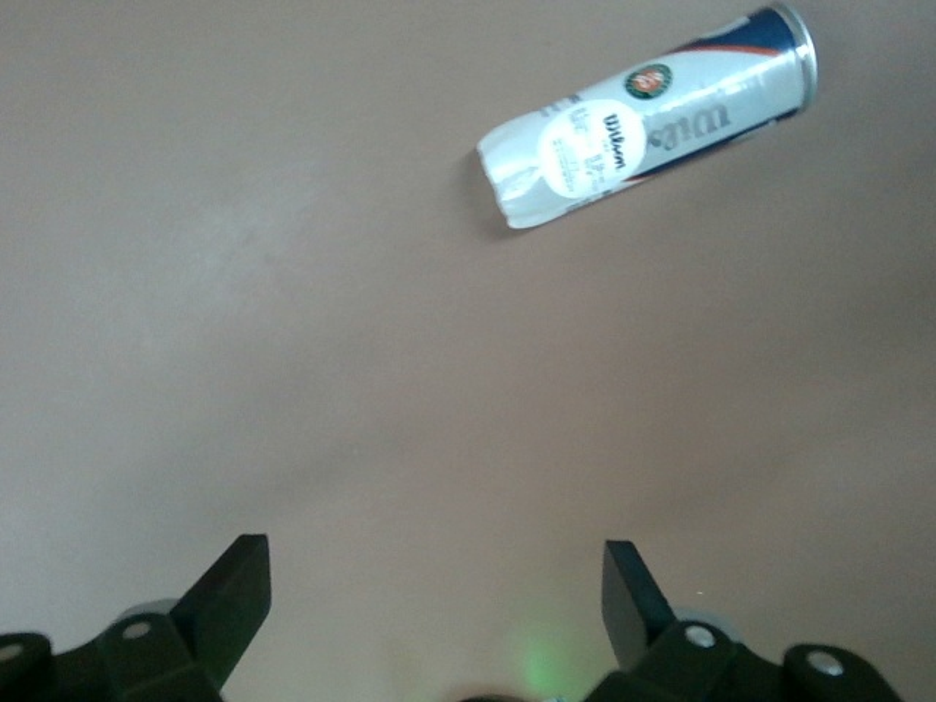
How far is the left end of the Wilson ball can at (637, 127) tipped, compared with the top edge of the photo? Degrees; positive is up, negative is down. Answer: -26
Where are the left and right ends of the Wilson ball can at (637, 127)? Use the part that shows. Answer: (495, 196) and (813, 42)
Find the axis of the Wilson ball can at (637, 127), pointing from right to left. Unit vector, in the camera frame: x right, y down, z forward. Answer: x=-0.90, y=0.39, z=0.19
